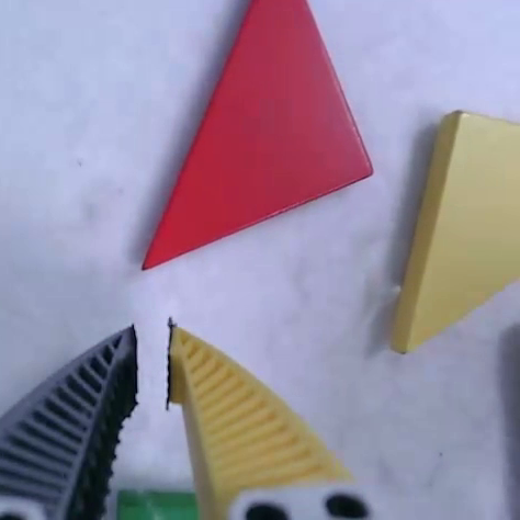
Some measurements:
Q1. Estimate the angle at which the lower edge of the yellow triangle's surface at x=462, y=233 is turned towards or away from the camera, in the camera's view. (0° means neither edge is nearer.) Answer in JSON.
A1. {"direction": "none", "degrees": 0}

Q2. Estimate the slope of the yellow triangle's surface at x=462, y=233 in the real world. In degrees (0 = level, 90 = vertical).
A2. 1 degree

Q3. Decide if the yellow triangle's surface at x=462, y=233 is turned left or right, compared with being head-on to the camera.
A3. right

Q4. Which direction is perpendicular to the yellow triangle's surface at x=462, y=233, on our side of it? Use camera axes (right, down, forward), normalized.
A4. [0.25, 0.05, -0.97]

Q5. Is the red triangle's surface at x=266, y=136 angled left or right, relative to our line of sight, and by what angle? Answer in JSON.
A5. {"direction": "right", "degrees": 15}

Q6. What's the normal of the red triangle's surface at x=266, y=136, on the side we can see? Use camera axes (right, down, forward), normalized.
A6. [0.24, 0.05, -0.97]

